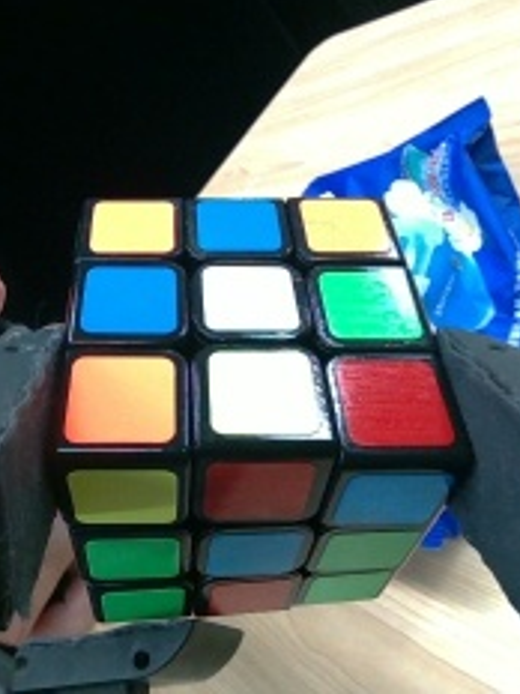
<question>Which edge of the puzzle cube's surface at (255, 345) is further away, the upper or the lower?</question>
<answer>Upper</answer>
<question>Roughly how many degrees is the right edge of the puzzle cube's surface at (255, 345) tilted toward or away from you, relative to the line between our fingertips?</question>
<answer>2 degrees away</answer>
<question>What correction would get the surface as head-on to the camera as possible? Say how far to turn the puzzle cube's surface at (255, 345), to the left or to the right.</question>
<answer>Turn it 9 degrees left</answer>
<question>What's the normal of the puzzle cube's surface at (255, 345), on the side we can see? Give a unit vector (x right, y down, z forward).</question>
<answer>[0.12, -0.66, -0.74]</answer>
